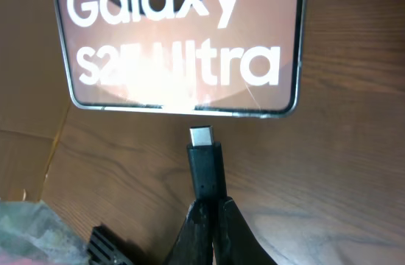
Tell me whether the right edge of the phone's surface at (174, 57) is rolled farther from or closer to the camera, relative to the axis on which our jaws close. closer to the camera
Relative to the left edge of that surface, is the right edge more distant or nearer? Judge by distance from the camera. nearer
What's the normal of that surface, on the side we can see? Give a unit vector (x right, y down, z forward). (-0.29, 0.30, -0.91)
